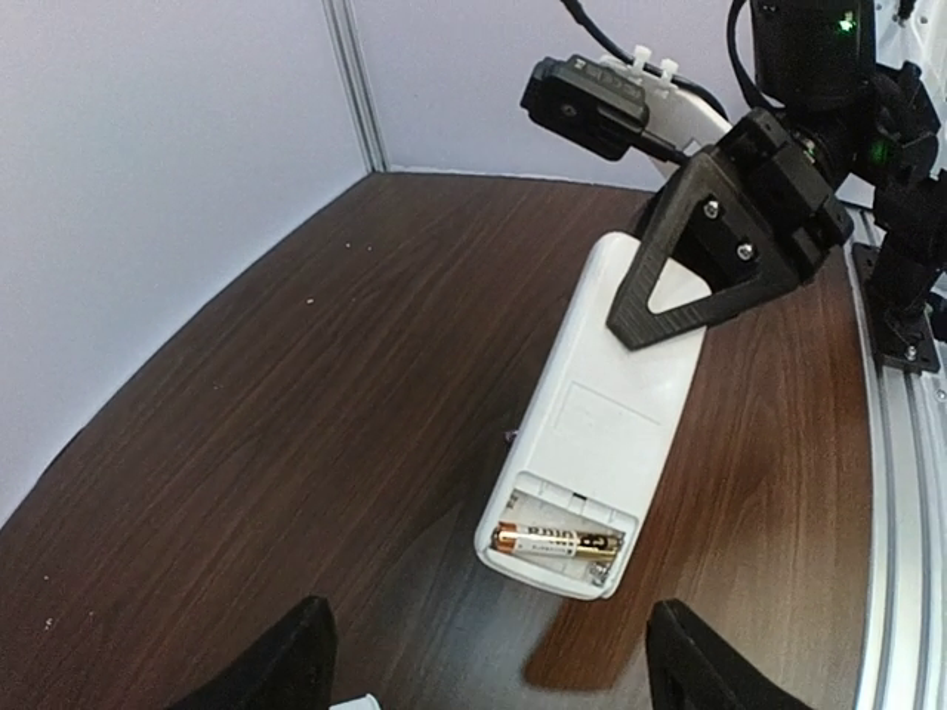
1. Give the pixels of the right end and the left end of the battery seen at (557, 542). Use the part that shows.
(621, 547) and (493, 536)
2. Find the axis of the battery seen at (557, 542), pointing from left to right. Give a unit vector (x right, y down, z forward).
(0.97, 0.18, 0.13)
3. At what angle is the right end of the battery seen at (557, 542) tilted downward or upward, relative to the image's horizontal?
5° down
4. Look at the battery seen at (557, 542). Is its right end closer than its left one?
no
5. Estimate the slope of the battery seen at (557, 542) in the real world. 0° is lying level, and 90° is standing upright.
22°
